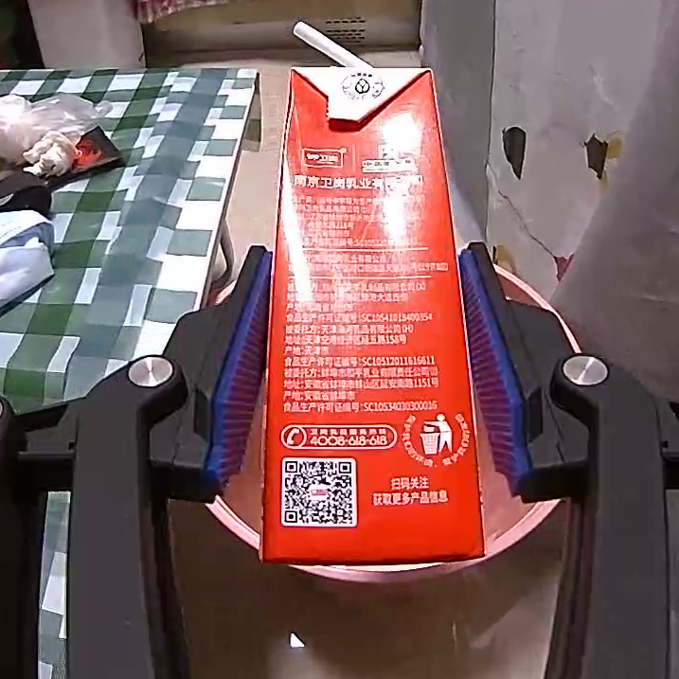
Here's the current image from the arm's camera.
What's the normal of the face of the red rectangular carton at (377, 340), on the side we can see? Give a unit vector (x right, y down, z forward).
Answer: [0.01, -0.37, -0.93]
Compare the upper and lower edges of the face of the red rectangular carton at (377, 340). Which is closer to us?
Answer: lower
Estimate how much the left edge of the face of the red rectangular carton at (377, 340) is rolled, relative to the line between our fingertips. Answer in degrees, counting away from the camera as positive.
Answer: -2
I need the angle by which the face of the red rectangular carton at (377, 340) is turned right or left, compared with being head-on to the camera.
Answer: right by 4 degrees
